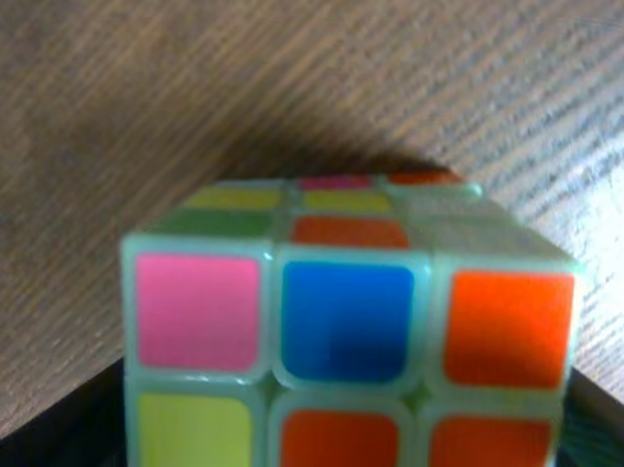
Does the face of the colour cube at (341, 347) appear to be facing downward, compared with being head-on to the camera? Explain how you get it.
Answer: Normal (right, down, forward): x=-0.01, y=0.29, z=-0.96
Result: yes
